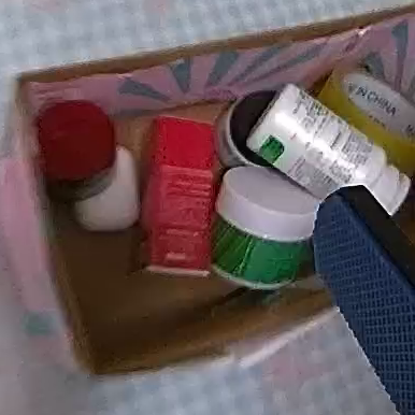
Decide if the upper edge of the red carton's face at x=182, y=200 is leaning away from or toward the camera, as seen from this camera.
away

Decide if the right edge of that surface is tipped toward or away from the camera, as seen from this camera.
away

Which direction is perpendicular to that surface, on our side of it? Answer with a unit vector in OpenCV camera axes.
(0.35, -0.20, -0.91)

